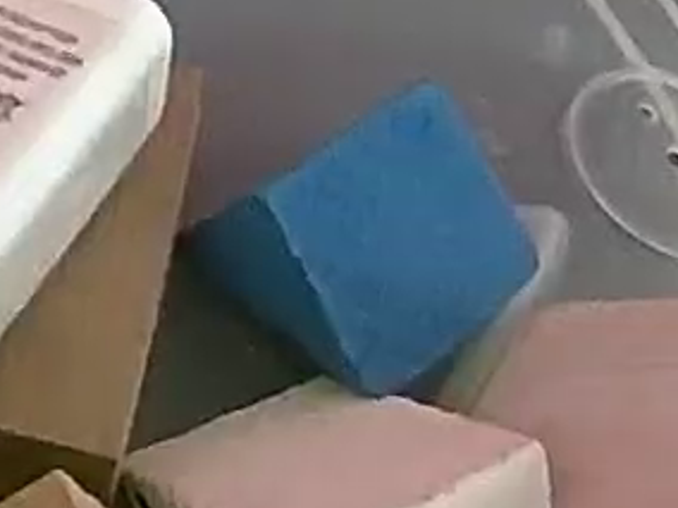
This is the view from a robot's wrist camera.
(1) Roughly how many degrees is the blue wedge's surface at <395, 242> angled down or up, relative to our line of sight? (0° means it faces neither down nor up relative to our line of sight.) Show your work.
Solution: Normal (right, down, forward): (0.49, -0.20, -0.85)
Result: Up by 14 degrees.
